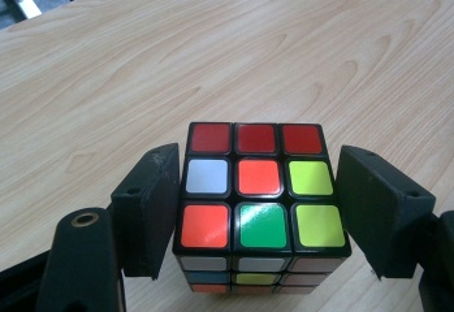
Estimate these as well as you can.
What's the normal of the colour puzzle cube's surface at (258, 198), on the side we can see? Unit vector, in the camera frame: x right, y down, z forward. (0.00, -0.56, -0.83)
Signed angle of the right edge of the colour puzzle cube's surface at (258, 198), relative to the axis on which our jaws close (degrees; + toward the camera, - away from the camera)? -1
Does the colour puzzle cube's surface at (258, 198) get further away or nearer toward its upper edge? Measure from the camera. further away
